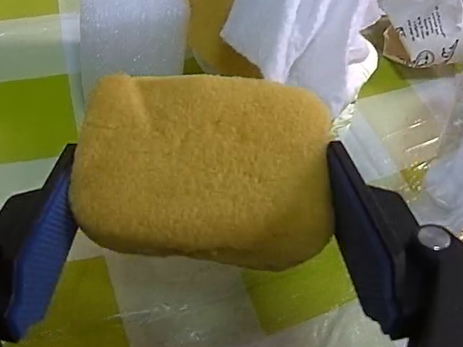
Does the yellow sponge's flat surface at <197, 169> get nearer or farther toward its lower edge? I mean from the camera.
Nearer.
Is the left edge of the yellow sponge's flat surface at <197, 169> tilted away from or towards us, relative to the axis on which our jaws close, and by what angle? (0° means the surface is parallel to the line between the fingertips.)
Towards by 3°.
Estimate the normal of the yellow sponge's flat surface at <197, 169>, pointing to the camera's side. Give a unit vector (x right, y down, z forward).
[0.13, -0.30, -0.94]
